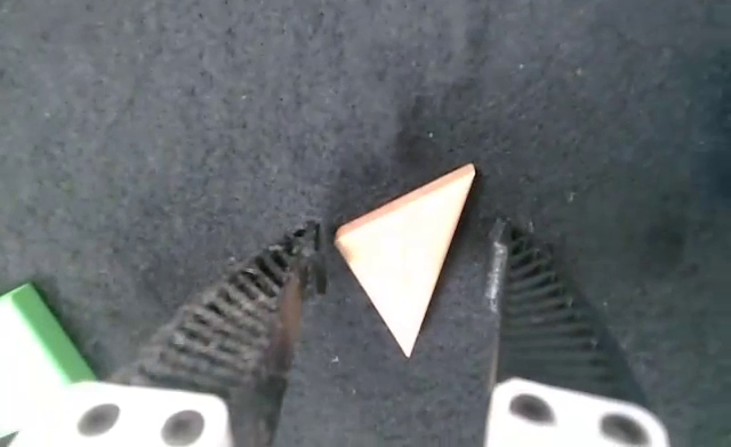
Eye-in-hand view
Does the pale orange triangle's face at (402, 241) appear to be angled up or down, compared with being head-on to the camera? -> down
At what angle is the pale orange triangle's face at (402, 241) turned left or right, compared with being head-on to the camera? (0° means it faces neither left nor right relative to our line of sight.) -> 5 degrees left
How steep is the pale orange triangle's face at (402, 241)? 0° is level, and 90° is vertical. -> 6 degrees
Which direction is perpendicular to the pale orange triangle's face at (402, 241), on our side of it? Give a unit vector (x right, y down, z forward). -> x=-0.15, y=0.33, z=-0.93
